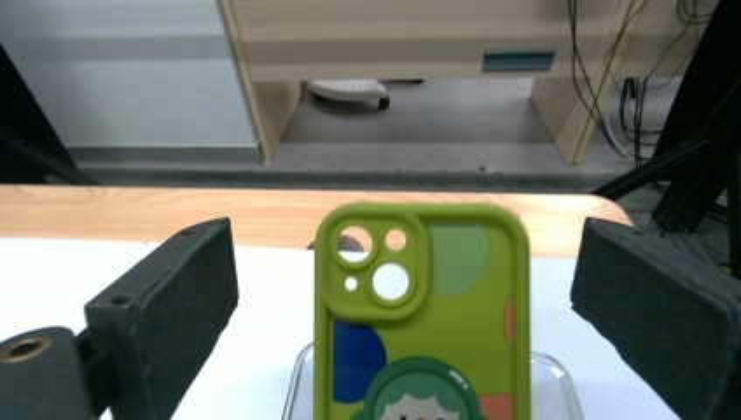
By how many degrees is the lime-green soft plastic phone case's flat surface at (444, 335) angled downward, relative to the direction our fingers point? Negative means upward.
-26
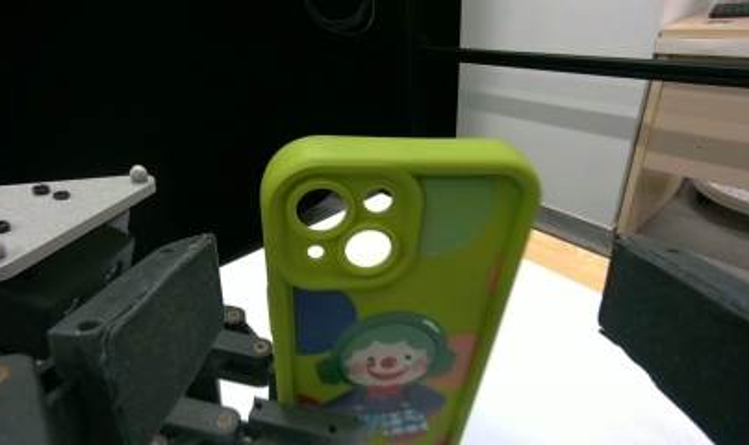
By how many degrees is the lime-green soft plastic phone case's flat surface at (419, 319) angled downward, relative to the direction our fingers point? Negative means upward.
14
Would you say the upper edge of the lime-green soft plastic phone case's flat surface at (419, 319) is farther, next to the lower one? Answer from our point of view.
No
